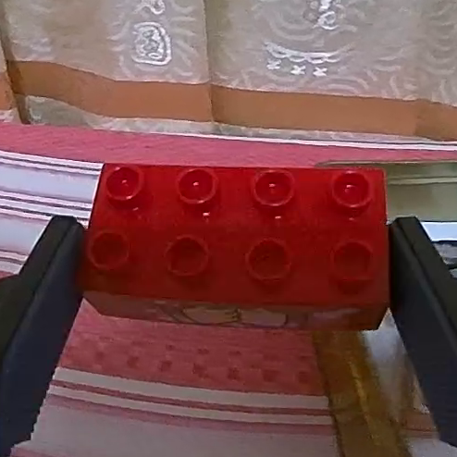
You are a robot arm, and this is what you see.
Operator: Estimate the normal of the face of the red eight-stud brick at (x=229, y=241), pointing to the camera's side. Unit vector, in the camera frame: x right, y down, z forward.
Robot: x=-0.04, y=-0.37, z=-0.93
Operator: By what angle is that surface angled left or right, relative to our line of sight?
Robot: left by 2 degrees
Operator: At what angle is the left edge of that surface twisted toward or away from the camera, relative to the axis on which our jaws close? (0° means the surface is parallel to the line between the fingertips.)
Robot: away by 2 degrees
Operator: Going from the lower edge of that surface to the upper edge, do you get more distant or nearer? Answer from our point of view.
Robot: more distant
